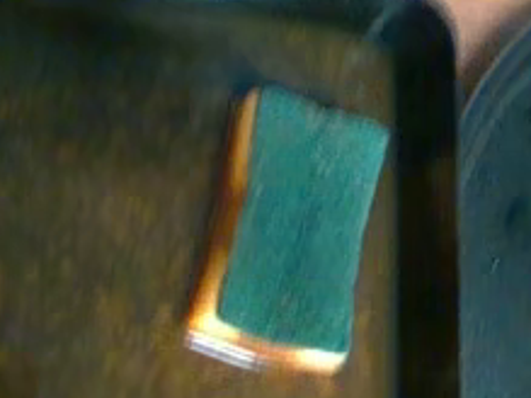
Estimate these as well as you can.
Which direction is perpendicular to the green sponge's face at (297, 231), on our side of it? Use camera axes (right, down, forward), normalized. (0.34, -0.21, -0.92)
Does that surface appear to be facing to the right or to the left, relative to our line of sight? right
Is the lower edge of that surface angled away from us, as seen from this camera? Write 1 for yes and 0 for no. 0
